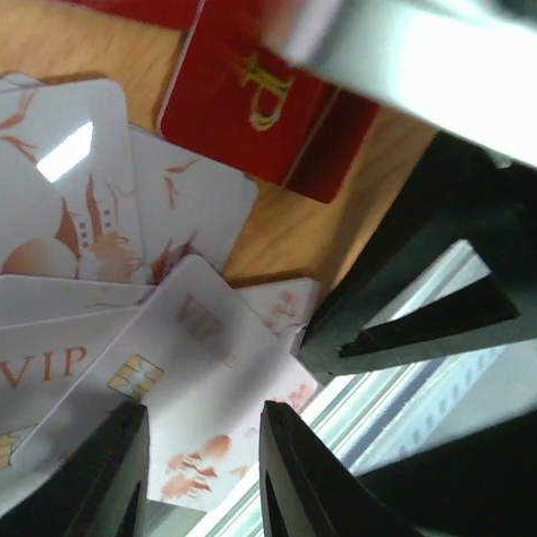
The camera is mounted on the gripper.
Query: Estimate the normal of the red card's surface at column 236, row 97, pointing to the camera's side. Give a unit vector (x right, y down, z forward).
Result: [0.67, 0.46, -0.58]
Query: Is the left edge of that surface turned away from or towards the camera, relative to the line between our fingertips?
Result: Towards
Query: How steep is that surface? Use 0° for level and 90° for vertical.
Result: 3 degrees
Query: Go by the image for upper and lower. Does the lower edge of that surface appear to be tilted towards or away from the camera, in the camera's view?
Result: Away
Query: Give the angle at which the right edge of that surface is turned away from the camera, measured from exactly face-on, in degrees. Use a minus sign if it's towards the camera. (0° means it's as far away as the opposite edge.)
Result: 40
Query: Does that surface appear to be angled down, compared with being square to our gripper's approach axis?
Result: Yep
